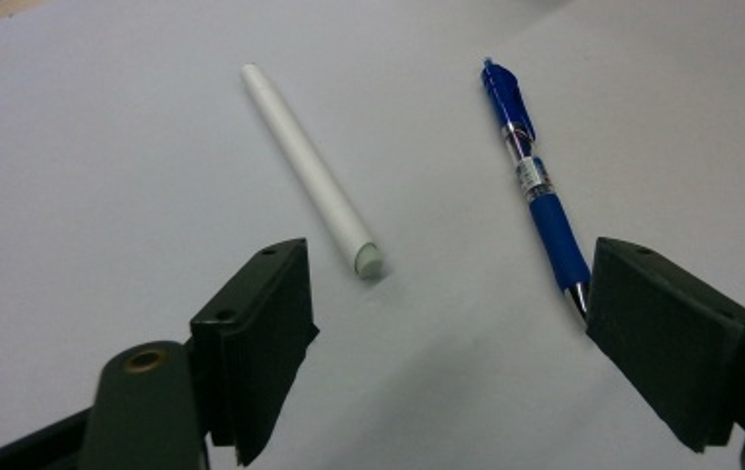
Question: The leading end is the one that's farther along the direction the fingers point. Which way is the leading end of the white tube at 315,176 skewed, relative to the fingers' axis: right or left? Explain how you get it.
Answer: Ends: upper 247,64; lower 375,274
Axis, lower to upper (right, down, forward): [-0.44, -0.68, 0.58]
Fingers: [0.10, -0.30, 0.95]
Result: left

